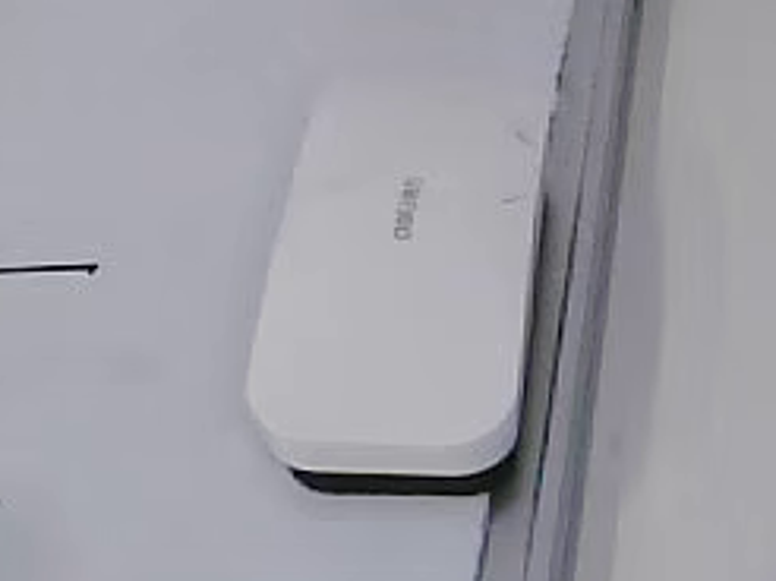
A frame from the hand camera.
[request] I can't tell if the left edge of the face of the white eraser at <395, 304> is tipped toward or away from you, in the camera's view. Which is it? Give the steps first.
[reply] Normal (right, down, forward): (-0.13, -0.69, -0.71)
Result: away
